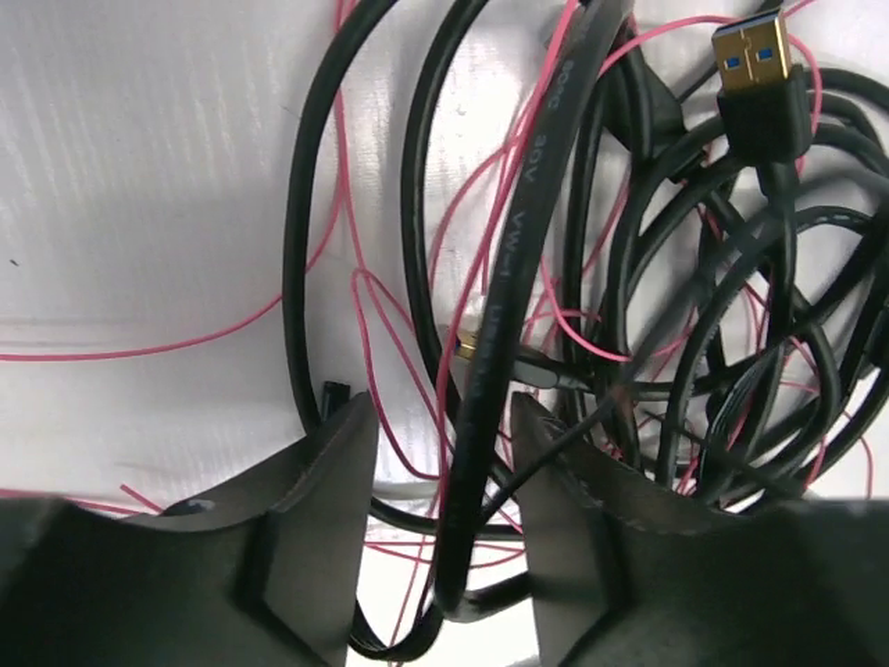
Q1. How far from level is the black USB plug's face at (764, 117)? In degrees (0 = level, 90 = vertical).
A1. 54°.

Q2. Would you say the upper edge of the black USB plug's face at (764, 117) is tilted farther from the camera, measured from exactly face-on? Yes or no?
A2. No.

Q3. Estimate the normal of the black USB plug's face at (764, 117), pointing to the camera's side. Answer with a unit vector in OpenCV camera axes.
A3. x=-0.50, y=0.65, z=-0.57

